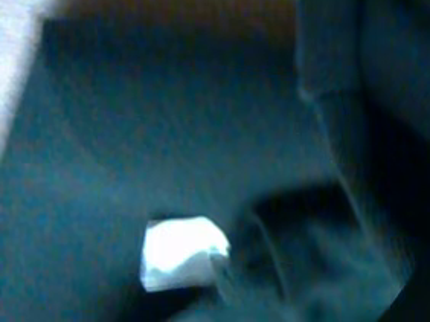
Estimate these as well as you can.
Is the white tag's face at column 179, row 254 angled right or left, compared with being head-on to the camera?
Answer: Left.
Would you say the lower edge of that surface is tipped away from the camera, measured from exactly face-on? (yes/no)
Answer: Yes.
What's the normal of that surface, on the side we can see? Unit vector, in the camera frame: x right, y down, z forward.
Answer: x=-0.29, y=0.58, z=-0.76
